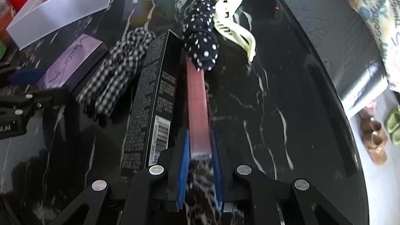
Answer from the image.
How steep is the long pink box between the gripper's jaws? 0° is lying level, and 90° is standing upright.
2 degrees
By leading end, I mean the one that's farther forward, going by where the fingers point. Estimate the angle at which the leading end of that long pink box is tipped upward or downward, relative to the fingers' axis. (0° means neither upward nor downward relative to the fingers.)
Up by 41 degrees
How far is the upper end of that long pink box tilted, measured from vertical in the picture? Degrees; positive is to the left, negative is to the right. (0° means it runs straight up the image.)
4
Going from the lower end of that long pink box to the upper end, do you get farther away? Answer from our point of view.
Yep
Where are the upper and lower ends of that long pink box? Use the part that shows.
column 193, row 56 and column 201, row 159
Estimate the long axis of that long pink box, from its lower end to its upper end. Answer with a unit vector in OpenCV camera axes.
(-0.07, -0.90, 0.42)
